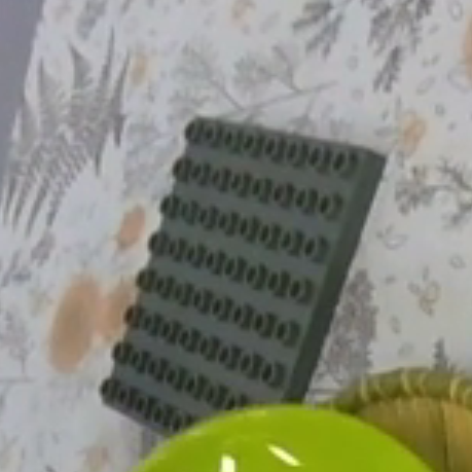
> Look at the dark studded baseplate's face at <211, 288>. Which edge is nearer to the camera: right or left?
The right edge
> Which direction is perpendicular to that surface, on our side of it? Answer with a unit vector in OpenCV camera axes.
(-0.80, -0.32, -0.50)
